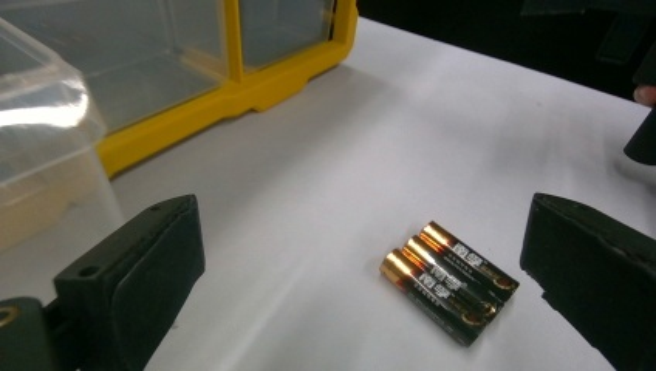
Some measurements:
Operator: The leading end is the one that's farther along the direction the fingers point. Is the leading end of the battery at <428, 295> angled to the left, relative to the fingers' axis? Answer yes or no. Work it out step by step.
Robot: Ends: left <387, 256>; right <474, 339>
Axis, right to left (right, down, forward): [-0.64, -0.58, 0.50]
Fingers: [0.00, -0.30, 0.95]
Result: yes
